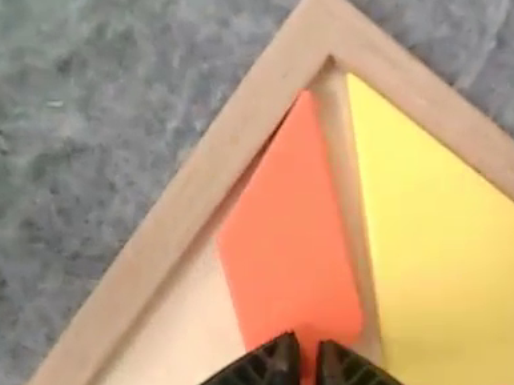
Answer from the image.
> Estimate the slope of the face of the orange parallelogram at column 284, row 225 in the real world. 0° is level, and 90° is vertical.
8°
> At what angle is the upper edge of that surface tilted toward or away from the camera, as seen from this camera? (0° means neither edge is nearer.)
Toward by 11°
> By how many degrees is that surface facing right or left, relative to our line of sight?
Left by 7°
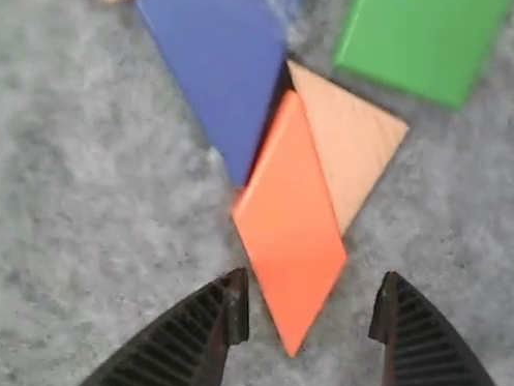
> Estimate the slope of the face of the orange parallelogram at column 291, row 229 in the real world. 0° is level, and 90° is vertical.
1°
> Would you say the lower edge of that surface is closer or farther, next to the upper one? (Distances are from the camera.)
Farther
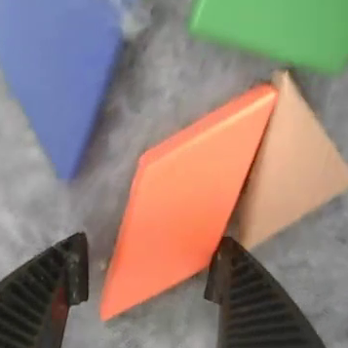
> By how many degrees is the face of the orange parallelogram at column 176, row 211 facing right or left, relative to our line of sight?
Right by 13°
